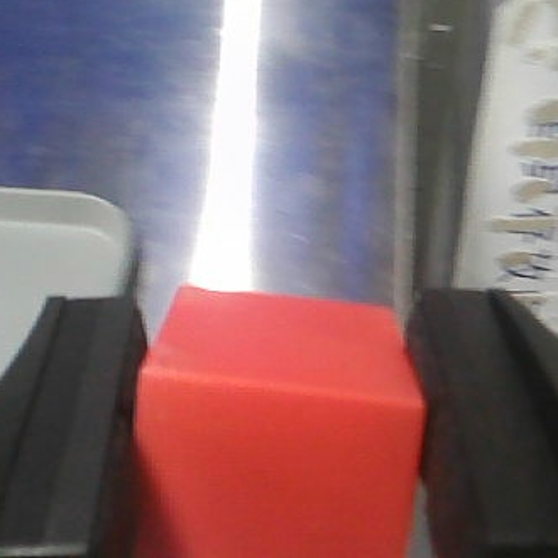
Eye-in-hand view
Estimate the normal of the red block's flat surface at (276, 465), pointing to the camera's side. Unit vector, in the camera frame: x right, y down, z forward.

x=0.02, y=0.39, z=-0.92

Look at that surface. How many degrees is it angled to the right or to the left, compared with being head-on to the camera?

1° right

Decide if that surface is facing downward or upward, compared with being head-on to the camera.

down

